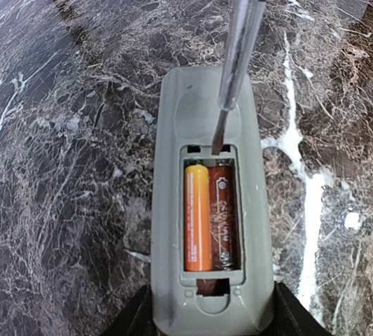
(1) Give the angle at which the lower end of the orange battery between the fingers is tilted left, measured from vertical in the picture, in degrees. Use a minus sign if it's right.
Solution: -1
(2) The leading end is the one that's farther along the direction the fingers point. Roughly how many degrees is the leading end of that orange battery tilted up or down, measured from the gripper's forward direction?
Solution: up by 46°
